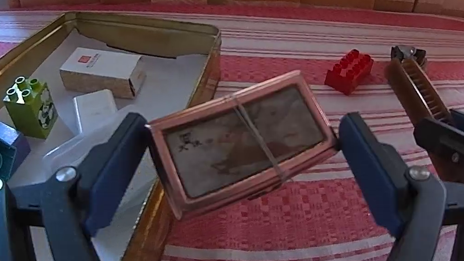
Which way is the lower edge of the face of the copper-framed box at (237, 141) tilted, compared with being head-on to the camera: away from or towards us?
towards us
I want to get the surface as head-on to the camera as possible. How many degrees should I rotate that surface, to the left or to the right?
turn it 7° to the left
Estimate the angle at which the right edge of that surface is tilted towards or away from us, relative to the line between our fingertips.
7° away from us
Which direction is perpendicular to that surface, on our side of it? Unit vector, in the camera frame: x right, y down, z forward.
x=0.09, y=-0.29, z=-0.95
